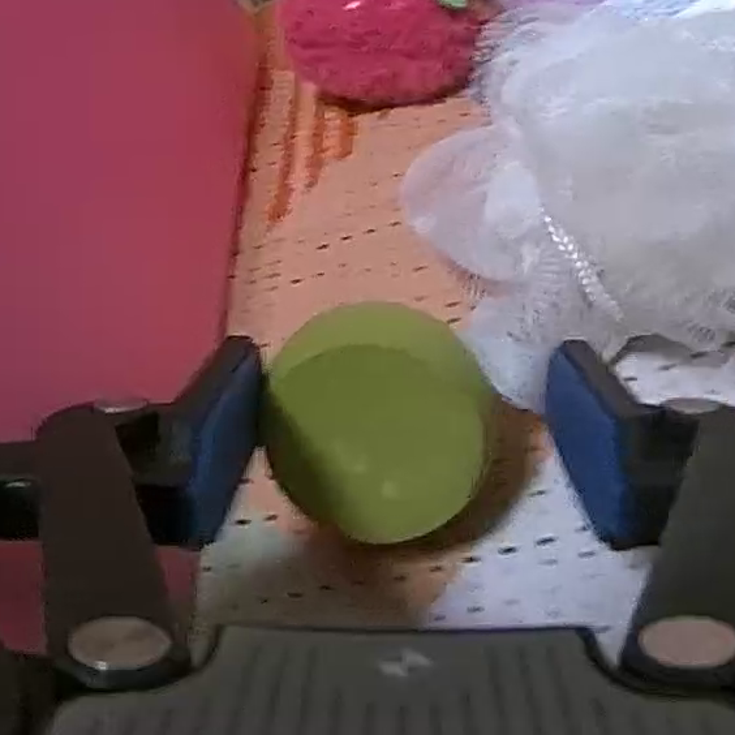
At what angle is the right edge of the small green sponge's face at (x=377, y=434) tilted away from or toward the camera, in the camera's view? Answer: toward the camera by 4°
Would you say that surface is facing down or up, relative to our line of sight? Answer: down
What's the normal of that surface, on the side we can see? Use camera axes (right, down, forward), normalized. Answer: x=-0.07, y=0.36, z=-0.93
